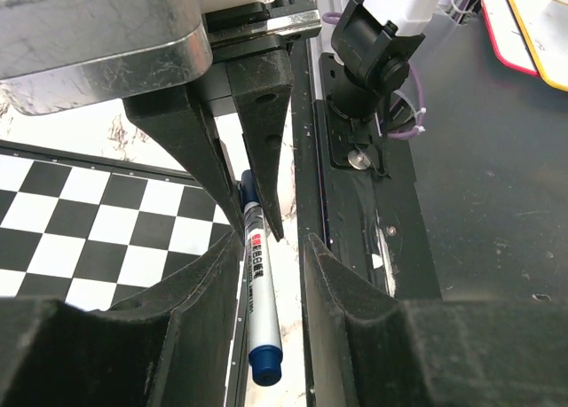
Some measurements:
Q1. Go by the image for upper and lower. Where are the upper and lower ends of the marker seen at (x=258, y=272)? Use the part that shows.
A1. (x=248, y=170) and (x=269, y=385)

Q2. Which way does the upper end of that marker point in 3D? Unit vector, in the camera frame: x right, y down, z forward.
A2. (-0.13, -0.48, 0.87)

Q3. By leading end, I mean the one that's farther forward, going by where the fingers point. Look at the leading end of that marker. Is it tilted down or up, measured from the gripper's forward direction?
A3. Down

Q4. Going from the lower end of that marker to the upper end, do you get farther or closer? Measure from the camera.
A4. Farther

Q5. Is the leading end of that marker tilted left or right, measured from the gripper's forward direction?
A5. Left

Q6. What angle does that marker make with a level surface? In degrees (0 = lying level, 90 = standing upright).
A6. 36°

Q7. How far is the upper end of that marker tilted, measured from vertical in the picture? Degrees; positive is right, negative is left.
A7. -6

